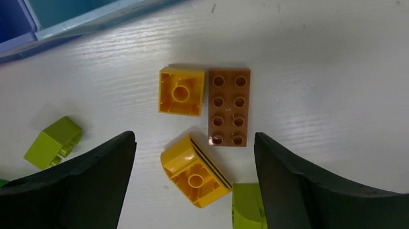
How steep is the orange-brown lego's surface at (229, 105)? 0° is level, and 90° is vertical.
1°
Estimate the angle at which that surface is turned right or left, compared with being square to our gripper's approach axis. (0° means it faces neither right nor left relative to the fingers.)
4° left
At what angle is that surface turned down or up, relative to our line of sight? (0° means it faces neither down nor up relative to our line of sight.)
18° down
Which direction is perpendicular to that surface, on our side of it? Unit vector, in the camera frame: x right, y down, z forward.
[-0.07, 0.34, -0.94]
